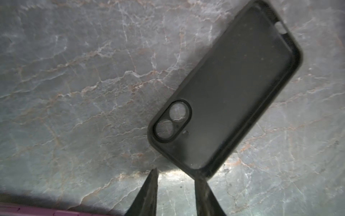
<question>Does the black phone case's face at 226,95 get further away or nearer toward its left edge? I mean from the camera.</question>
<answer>Nearer.</answer>
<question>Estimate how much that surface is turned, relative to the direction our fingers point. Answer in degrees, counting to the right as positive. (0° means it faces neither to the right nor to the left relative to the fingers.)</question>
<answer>8</answer>
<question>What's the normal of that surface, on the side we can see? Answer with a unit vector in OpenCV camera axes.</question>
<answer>[0.11, 0.11, -0.99]</answer>
